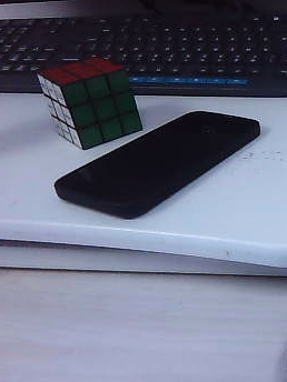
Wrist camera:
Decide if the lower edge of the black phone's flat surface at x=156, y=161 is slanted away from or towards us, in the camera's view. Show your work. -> Normal (right, down, forward): (-0.22, -0.86, -0.47)
Result: Towards us.
